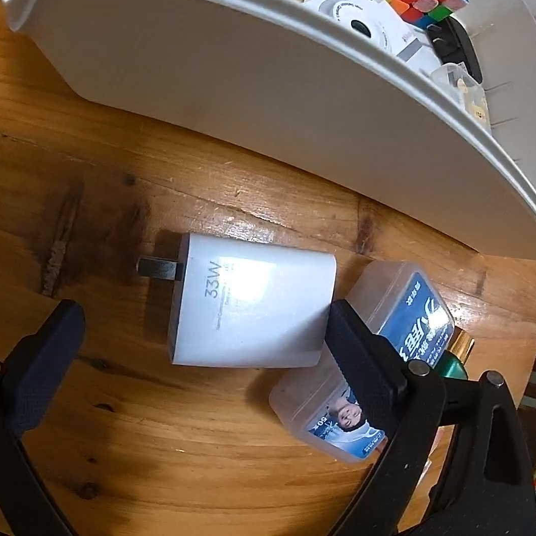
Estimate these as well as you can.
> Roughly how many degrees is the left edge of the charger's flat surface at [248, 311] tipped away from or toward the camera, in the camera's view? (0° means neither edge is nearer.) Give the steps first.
Normal (right, down, forward): [0.38, 0.10, -0.92]
Result: Toward by 19 degrees
